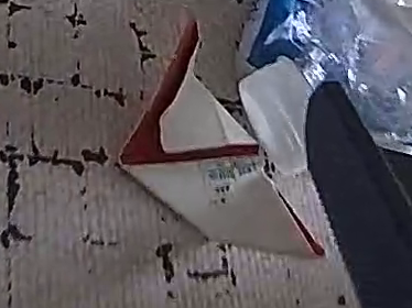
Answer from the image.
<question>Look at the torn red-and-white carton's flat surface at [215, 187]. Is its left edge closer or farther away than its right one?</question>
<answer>Closer</answer>
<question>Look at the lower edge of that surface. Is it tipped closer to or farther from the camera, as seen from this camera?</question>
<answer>Closer</answer>
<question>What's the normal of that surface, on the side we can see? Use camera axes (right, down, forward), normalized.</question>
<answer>(0.54, -0.33, -0.78)</answer>
